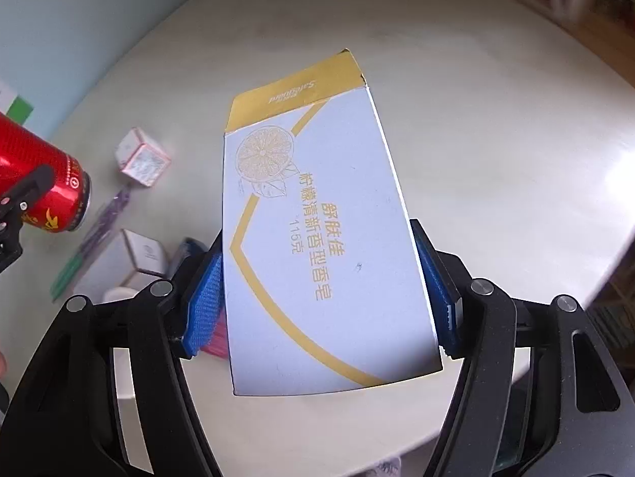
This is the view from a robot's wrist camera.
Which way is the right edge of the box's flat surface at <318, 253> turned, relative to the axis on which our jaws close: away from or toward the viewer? toward
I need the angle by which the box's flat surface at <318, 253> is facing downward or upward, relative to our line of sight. up by 13°
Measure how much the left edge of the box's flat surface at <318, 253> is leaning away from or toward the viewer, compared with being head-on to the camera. away by 16°
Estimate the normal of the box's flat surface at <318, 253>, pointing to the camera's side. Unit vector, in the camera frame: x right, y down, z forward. (-0.26, -0.26, -0.93)
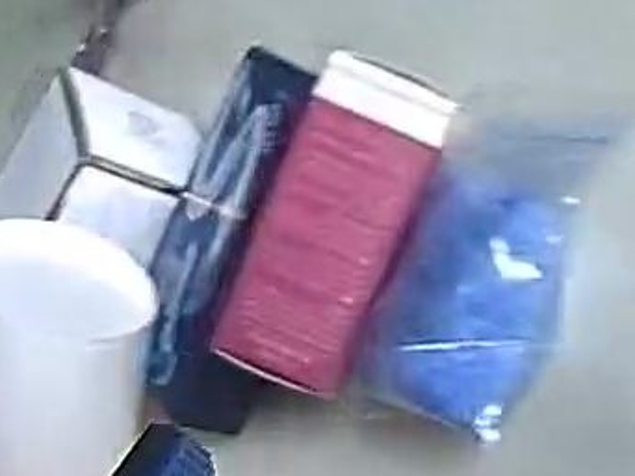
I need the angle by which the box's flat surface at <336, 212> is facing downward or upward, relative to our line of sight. down by 5°
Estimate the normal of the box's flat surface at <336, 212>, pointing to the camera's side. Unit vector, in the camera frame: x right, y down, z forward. (-0.17, 0.11, -0.98)
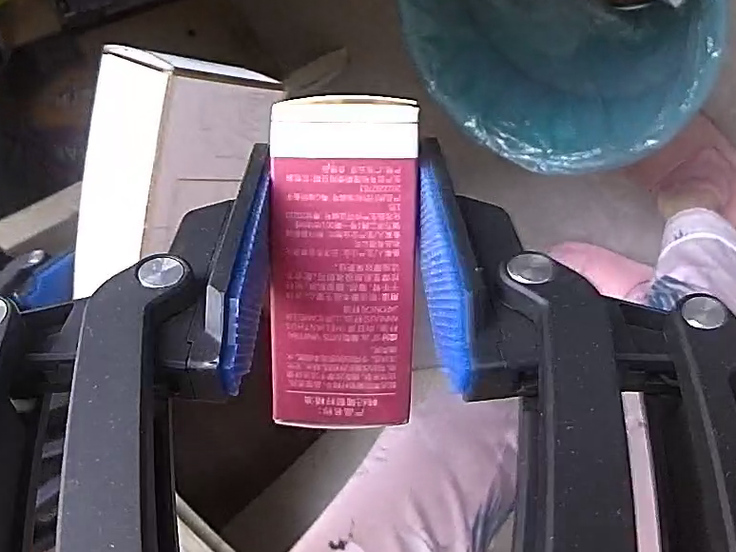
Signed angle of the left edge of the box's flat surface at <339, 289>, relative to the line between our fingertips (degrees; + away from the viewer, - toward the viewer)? 4
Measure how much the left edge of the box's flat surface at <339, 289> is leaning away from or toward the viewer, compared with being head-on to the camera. away by 4°
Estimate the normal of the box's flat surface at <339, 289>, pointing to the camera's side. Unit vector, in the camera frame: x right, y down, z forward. (-0.02, 0.28, -0.96)
